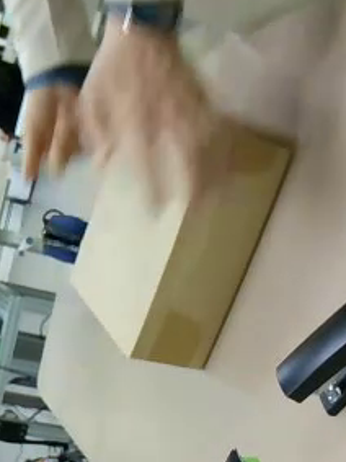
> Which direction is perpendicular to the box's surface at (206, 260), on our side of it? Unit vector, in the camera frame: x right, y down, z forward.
(0.38, 0.34, -0.86)
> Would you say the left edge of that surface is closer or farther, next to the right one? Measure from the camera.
closer
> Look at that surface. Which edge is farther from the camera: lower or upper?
lower
